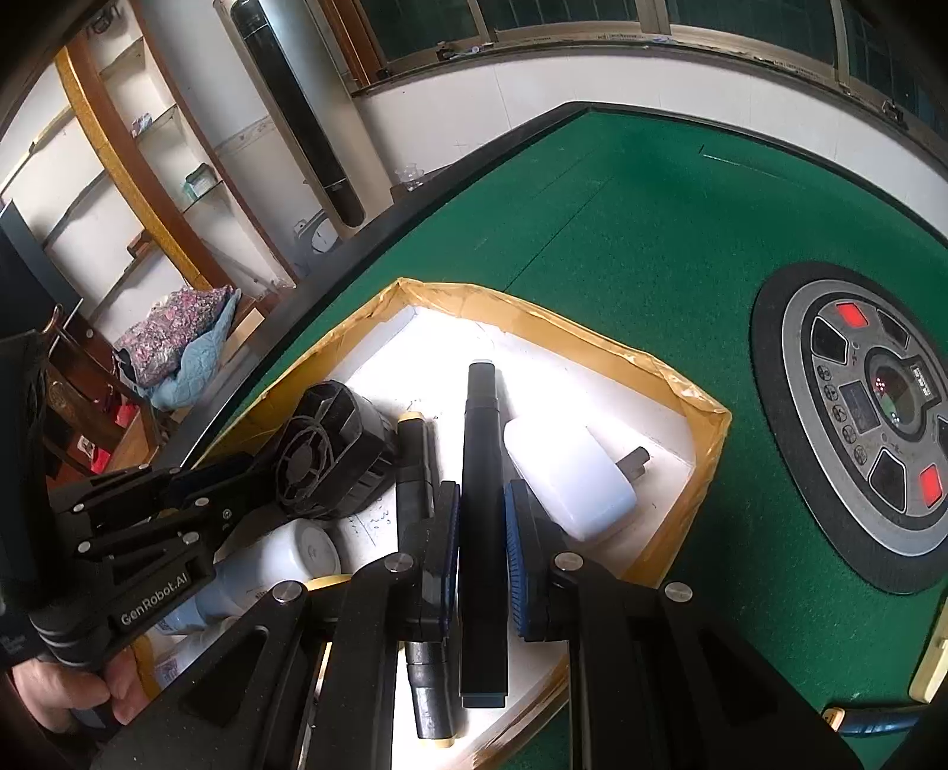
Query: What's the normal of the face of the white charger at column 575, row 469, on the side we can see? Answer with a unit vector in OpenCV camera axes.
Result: (-0.19, -0.63, -0.75)
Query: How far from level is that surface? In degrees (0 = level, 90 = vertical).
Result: 6 deg
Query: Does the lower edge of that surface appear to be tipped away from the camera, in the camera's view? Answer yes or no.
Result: No
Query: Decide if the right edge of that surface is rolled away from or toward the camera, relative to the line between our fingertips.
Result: Toward
